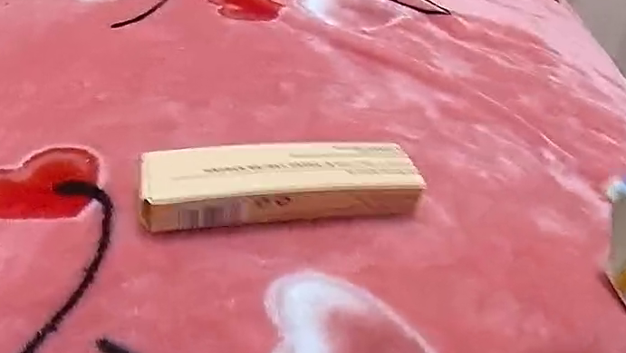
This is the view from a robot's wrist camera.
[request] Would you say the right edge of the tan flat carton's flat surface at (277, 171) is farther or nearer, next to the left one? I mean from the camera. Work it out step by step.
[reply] Normal (right, down, forward): [0.16, -0.78, -0.61]
Result: Farther.
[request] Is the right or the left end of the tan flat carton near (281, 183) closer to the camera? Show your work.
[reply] Ends: right (424, 176); left (137, 200)
Axis, left to right (right, down, forward): [0.94, -0.07, 0.34]
Result: Left.
